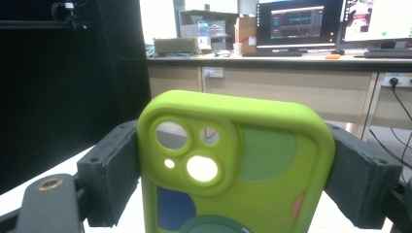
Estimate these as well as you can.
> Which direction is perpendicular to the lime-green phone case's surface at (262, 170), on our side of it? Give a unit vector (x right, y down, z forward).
(-0.12, 0.27, -0.95)
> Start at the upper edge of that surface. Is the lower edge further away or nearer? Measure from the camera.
Further away
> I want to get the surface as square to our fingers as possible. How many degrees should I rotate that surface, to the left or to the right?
Turn it 7° to the right
